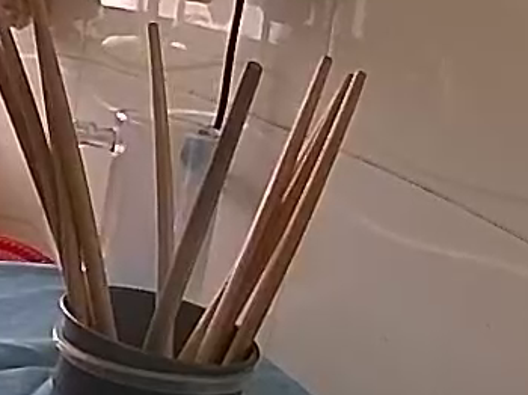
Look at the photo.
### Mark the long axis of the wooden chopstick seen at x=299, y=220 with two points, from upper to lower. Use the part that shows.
x=359, y=71 and x=231, y=367

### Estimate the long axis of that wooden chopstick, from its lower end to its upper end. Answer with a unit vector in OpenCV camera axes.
x=0.42, y=-0.86, z=0.28

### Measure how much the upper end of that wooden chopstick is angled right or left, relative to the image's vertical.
23 degrees right.

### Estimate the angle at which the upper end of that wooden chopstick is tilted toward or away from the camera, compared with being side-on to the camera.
17 degrees away from the camera.

